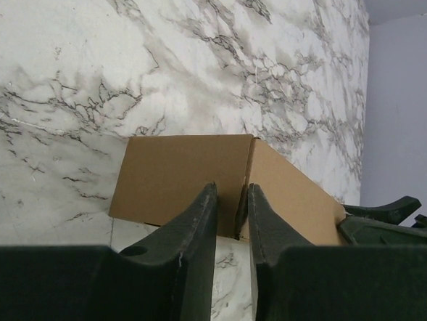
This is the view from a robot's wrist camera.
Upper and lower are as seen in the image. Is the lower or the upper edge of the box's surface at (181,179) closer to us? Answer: lower
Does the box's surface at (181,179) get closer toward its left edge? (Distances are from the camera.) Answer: nope
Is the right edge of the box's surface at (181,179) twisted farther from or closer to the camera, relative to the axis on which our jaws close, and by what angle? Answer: closer by 30 degrees
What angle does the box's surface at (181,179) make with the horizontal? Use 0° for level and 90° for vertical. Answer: 90 degrees
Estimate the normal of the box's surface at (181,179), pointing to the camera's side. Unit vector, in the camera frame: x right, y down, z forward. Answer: x=-0.57, y=-0.27, z=-0.77
